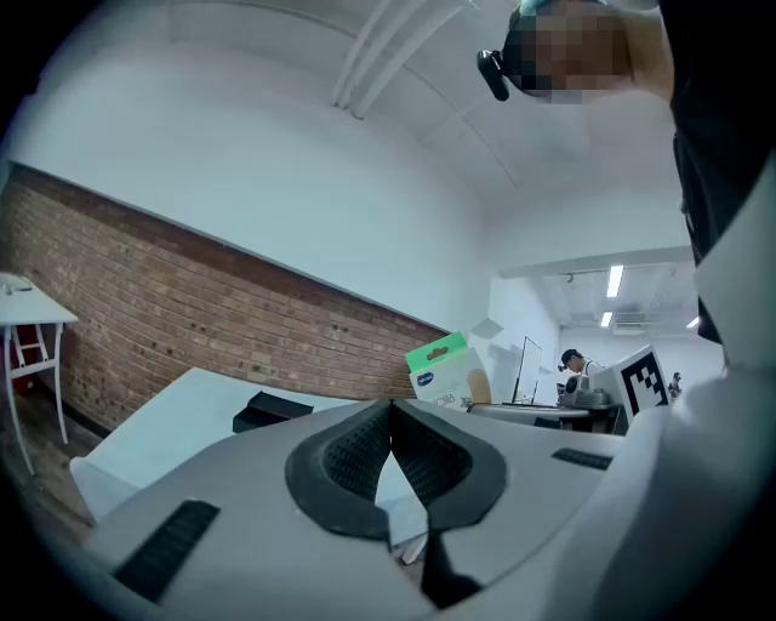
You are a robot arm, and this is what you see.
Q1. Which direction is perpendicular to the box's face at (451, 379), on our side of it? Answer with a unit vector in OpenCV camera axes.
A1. x=-0.22, y=-0.41, z=-0.89

